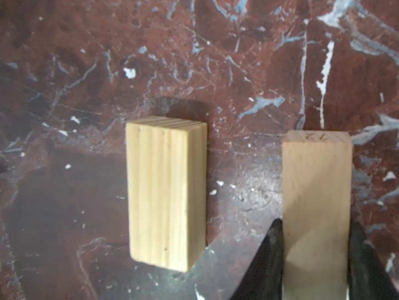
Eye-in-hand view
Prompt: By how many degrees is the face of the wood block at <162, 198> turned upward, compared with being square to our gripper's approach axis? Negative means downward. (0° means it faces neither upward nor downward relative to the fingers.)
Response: 19

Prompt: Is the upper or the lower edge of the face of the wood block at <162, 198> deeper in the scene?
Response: lower

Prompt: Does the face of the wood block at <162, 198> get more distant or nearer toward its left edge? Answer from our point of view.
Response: more distant

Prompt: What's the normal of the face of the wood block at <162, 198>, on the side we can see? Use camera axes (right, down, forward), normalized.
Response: x=-0.58, y=0.29, z=-0.76

